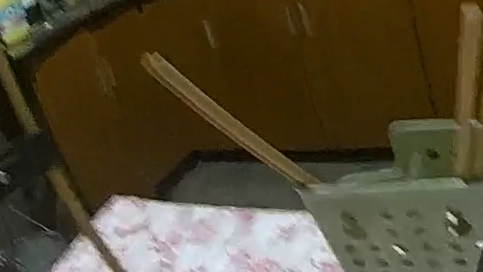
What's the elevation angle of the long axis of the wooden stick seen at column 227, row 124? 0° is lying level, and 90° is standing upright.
60°.
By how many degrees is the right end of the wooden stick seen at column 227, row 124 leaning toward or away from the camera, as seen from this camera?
Away by 22°.
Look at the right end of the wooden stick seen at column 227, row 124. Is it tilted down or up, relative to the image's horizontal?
Down.
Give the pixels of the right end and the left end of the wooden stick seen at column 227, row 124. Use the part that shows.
column 316, row 188 and column 143, row 54
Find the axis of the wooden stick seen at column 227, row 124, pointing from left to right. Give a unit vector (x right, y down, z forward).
(0.76, 0.52, 0.40)
